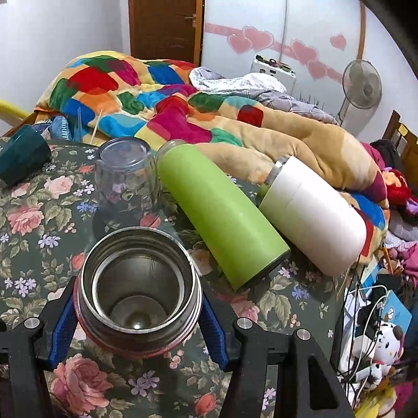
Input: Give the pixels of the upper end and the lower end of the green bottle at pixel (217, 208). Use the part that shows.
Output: (163, 145) and (265, 275)
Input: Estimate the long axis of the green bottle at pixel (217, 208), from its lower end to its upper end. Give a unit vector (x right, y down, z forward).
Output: x=-0.55, y=-0.71, z=0.43
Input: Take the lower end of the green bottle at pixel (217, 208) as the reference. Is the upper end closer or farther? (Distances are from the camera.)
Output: Farther
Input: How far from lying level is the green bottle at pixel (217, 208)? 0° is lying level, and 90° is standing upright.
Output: 0 degrees
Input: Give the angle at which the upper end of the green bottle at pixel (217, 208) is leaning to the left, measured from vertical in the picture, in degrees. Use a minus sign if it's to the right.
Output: 38
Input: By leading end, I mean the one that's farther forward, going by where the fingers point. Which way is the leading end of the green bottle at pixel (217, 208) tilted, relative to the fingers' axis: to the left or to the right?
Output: To the left
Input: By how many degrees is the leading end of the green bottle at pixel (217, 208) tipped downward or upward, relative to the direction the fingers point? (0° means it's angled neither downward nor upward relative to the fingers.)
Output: 40 degrees upward
